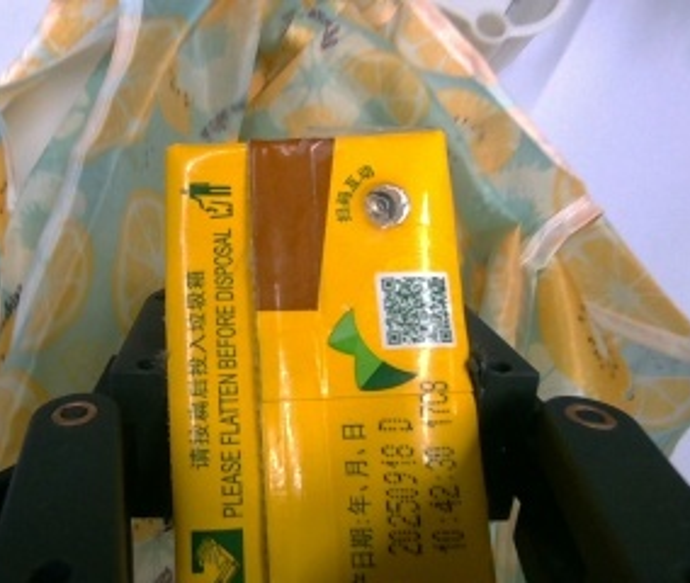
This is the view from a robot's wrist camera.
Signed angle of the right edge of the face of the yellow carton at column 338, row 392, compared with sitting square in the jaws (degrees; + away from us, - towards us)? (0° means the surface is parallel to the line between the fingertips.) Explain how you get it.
Normal (right, down, forward): [0.16, -0.15, -0.98]
Line between the fingertips: [0.99, 0.00, 0.17]
Result: -1

